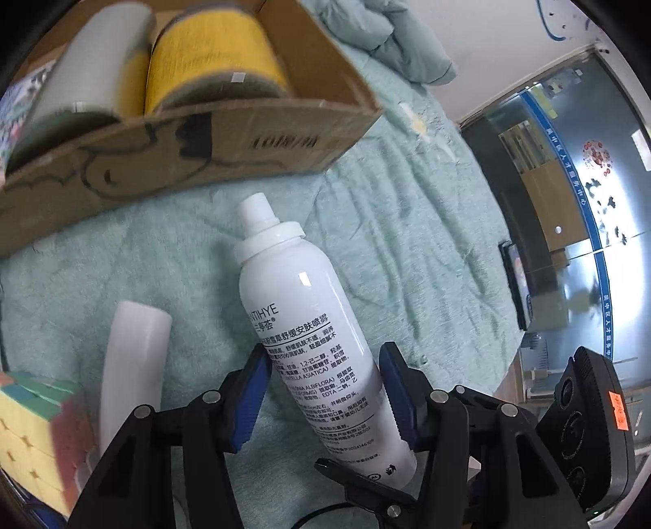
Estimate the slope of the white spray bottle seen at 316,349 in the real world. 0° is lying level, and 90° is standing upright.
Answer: 2 deg
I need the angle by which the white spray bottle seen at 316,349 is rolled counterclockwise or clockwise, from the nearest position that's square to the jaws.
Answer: 26 deg CCW
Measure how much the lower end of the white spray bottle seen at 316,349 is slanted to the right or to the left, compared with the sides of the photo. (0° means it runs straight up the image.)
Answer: 27 deg right
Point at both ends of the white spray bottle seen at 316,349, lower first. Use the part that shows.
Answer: 395,492 and 246,198
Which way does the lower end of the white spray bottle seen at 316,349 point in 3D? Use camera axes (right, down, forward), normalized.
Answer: [0.43, 0.90, -0.03]
